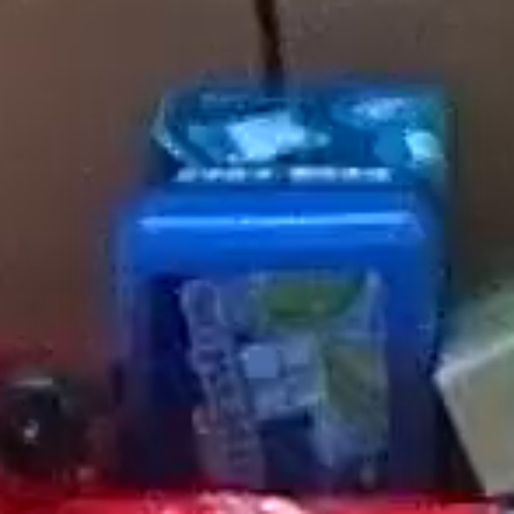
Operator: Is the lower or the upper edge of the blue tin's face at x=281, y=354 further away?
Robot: Lower
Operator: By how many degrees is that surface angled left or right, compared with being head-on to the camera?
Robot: 4 deg left
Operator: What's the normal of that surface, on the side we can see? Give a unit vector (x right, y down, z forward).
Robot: (-0.08, 0.38, -0.92)
